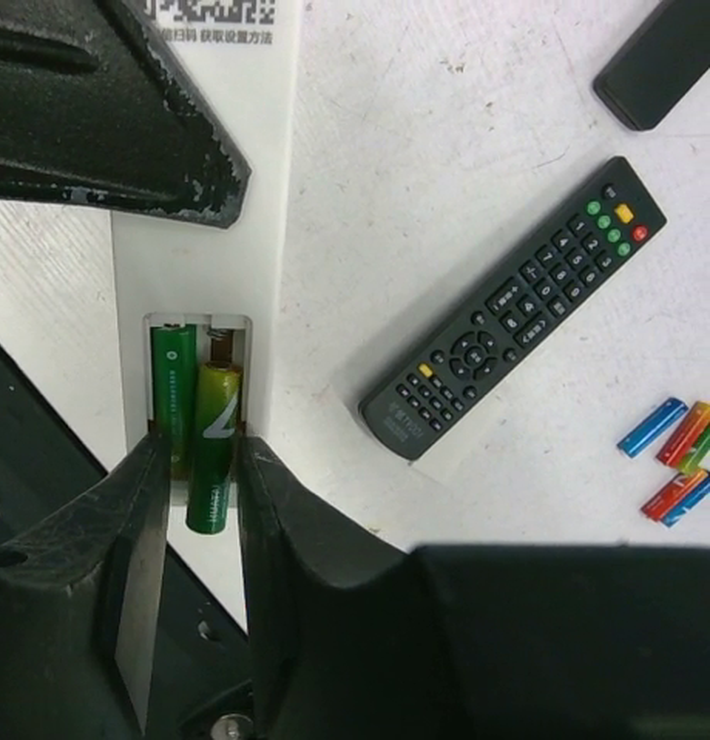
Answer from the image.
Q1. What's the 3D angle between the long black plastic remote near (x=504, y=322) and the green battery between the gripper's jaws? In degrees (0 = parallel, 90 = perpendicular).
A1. 40°

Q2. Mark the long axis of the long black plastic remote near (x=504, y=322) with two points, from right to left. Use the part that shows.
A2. (x=652, y=178) and (x=381, y=441)

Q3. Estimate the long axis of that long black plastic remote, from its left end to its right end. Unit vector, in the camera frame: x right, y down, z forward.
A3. [0.70, -0.71, 0.03]

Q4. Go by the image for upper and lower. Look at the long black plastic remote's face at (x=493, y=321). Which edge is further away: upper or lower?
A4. lower

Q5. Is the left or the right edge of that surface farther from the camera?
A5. right

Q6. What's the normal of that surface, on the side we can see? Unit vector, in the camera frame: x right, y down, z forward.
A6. [0.33, 0.29, -0.90]

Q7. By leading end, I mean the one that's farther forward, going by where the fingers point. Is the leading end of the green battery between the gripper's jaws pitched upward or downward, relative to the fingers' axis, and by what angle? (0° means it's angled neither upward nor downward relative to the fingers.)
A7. up by 61°

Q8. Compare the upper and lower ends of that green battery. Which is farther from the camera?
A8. lower

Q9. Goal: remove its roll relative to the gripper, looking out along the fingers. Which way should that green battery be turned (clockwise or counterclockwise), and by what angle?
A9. turn it CCW by 5°

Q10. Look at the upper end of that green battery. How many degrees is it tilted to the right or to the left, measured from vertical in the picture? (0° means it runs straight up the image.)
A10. right by 5°

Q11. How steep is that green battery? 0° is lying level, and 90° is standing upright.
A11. 1°

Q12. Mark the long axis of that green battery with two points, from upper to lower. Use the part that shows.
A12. (x=221, y=362) and (x=205, y=534)

